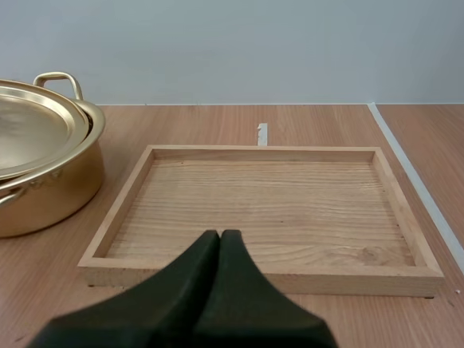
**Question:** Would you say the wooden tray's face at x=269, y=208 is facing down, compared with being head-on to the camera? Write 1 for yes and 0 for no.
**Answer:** 0

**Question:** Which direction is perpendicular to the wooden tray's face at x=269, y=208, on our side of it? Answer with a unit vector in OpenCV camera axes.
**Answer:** (-0.07, -0.77, -0.63)

